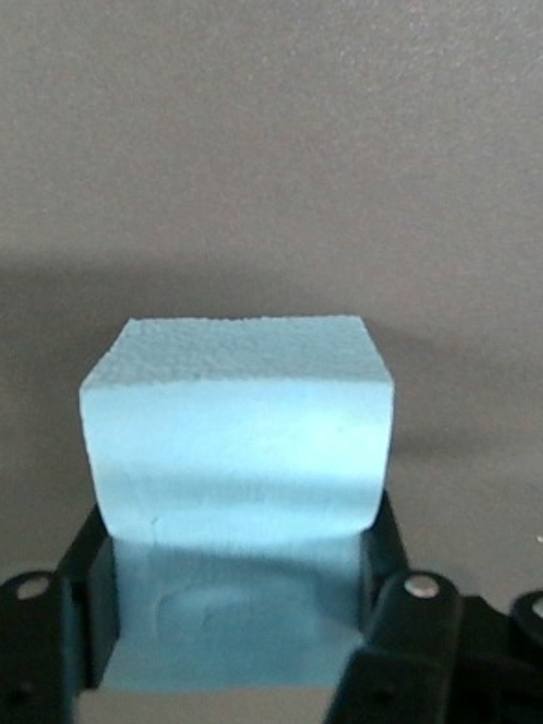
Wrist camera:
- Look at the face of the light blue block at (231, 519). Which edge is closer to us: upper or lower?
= Upper
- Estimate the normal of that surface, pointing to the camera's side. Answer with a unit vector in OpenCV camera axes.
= (0.03, 0.20, -0.98)
